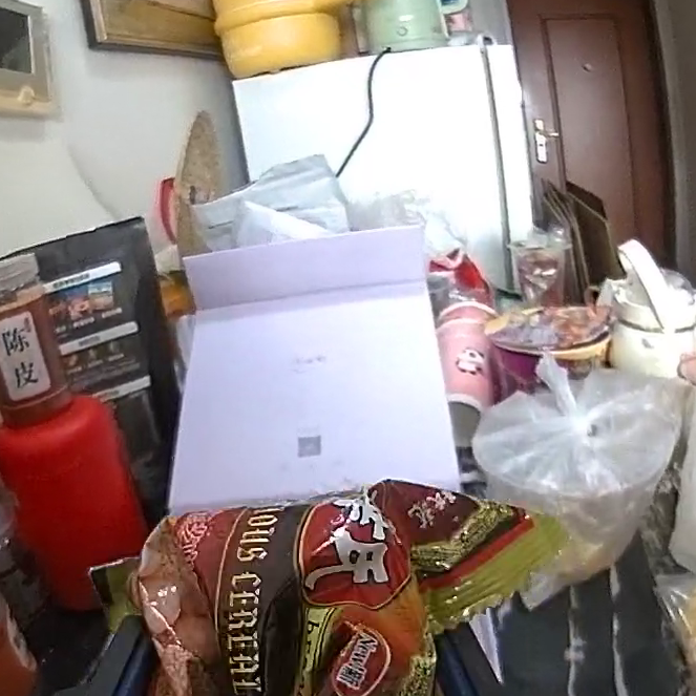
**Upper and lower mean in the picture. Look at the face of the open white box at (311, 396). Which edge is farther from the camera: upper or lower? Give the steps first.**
Normal (right, down, forward): x=-0.12, y=-0.67, z=-0.73
Result: The upper edge.

